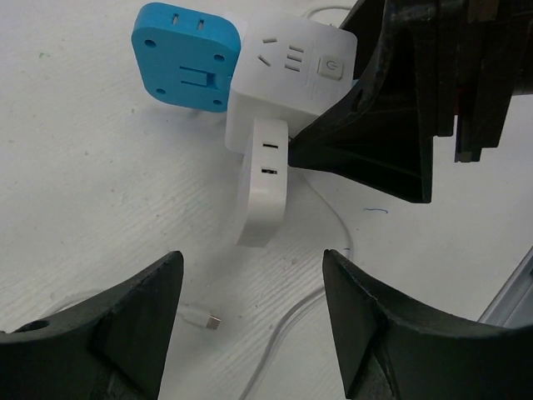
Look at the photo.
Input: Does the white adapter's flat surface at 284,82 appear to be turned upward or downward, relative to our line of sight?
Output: Upward
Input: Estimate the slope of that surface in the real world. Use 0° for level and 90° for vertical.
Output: 9 degrees
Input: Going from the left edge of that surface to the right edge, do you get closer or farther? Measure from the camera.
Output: Farther
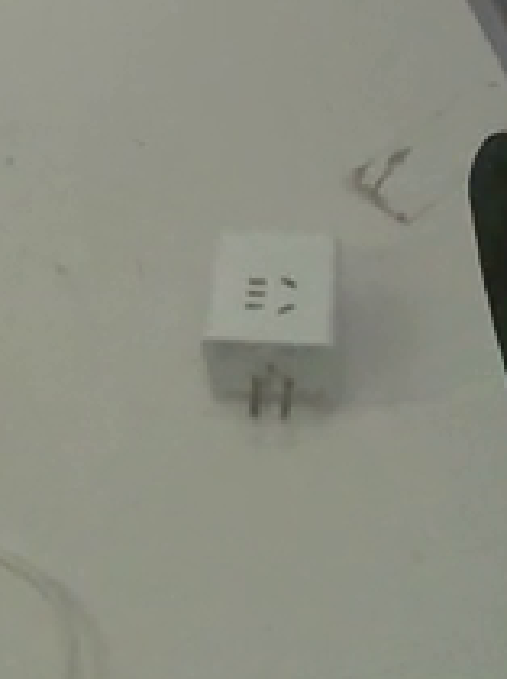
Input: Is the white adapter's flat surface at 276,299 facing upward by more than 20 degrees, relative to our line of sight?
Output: Yes
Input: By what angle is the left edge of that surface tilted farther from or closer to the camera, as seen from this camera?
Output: Farther from the camera by 5 degrees
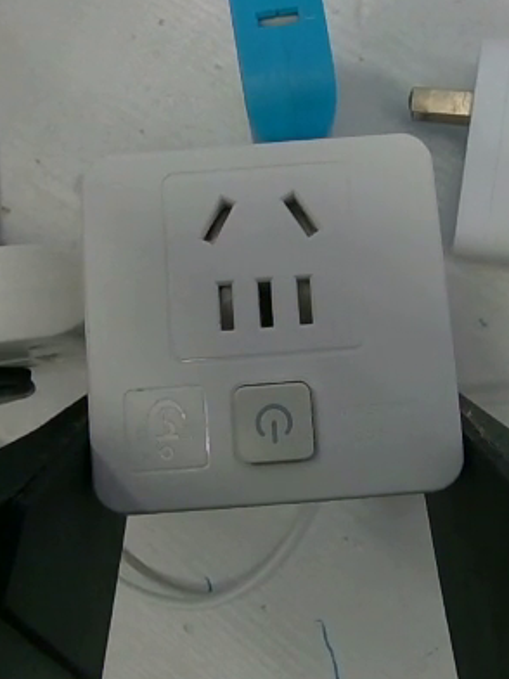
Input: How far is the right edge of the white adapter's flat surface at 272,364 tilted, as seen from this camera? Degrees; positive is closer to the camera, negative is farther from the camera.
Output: 1
